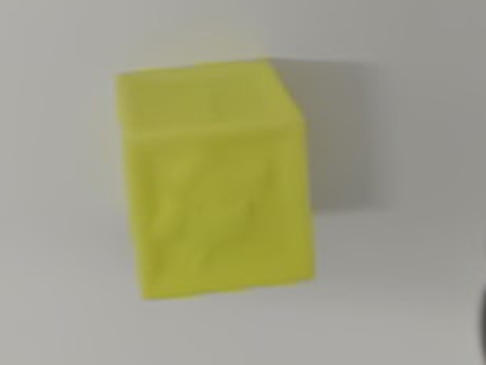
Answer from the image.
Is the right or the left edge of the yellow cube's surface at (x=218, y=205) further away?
Right.
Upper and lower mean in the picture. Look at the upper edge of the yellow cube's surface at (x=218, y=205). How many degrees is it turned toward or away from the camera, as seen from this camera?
Toward by 29°.
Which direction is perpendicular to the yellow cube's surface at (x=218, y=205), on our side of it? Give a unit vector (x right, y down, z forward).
[0.18, 0.46, -0.87]
